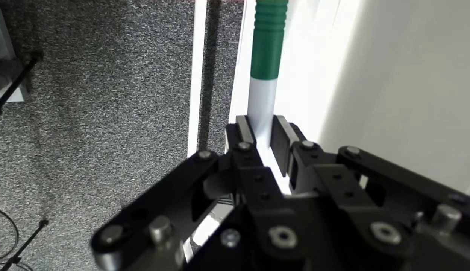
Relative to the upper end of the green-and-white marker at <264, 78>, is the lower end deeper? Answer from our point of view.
yes
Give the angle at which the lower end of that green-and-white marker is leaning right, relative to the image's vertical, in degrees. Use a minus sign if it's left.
-5
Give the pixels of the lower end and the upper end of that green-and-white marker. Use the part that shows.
<258, 146> and <271, 0>
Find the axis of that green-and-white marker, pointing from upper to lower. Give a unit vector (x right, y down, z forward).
(-0.04, 0.90, 0.44)
